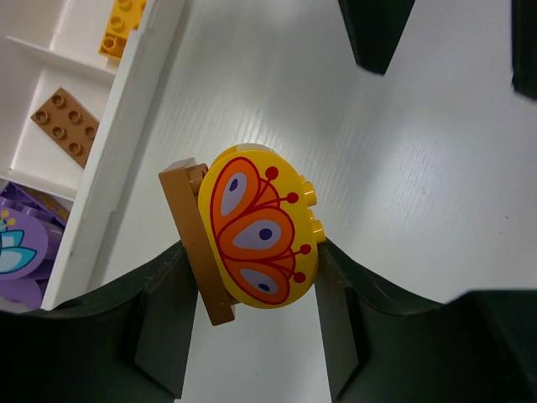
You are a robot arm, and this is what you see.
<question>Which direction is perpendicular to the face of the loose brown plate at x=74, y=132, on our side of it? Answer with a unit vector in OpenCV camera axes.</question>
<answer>(0.04, 0.01, -1.00)</answer>
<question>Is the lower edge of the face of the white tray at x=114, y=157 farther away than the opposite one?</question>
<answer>Yes.</answer>
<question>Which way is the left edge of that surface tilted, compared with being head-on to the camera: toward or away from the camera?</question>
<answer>Toward the camera.</answer>
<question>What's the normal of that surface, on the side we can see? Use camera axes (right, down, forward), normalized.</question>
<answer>(0.94, 0.31, 0.13)</answer>
